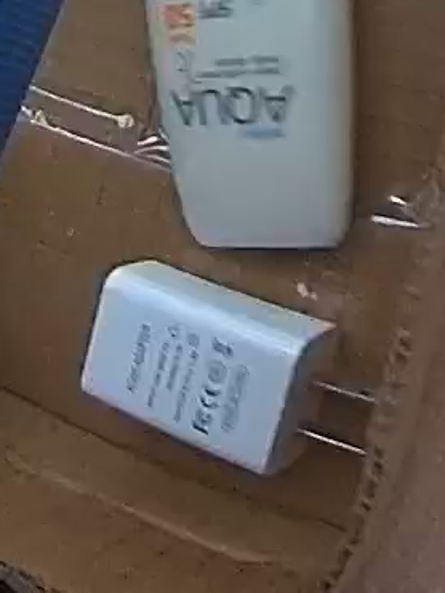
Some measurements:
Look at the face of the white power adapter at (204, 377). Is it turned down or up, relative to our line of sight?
down
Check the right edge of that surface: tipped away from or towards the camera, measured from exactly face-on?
towards
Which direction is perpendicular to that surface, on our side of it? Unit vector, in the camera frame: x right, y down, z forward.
(-0.47, 0.15, -0.87)
